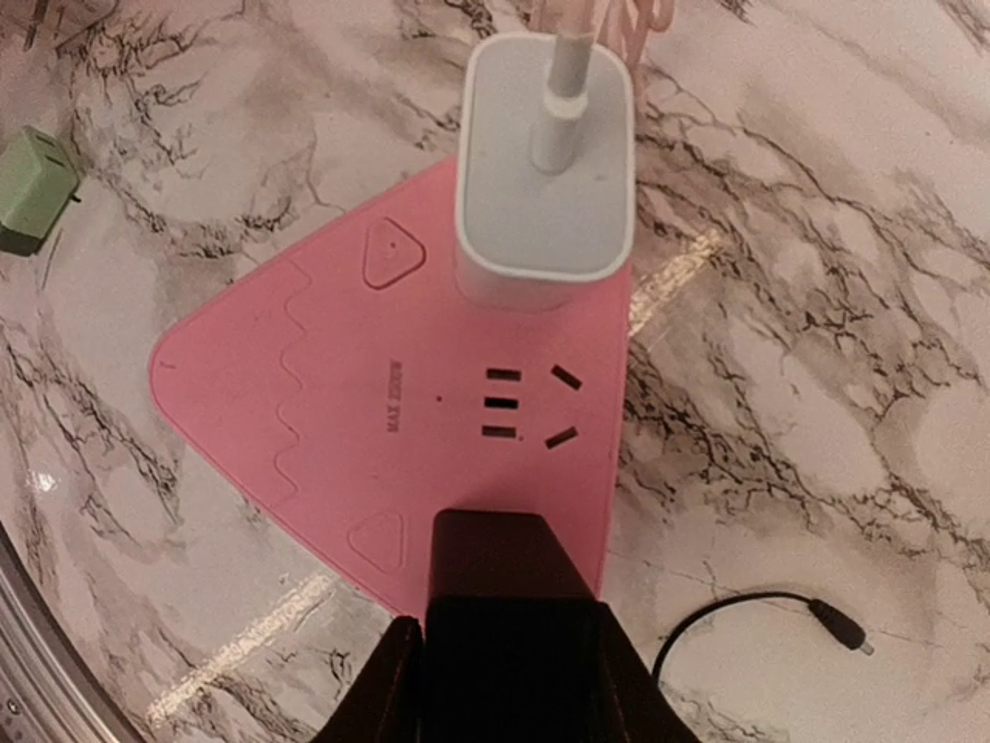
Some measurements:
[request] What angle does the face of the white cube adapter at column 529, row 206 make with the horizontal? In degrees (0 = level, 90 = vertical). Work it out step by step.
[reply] Normal (right, down, forward): x=0.09, y=0.02, z=-1.00
Up: x=-0.10, y=-0.01, z=-0.99
Result: 11 deg.
